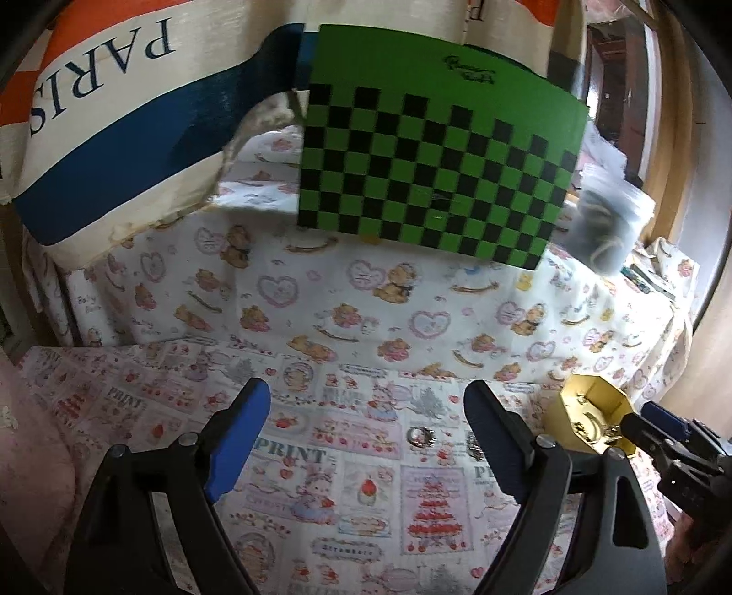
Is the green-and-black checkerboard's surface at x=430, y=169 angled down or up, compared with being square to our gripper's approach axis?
down

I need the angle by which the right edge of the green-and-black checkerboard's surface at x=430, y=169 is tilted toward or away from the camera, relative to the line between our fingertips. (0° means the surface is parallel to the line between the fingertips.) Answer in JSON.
{"direction": "toward", "degrees": 4}

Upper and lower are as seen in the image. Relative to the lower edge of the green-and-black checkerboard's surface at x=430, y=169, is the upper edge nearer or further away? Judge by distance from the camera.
nearer

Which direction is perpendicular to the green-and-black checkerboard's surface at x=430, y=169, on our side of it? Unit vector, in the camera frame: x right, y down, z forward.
[-0.05, 0.59, -0.80]

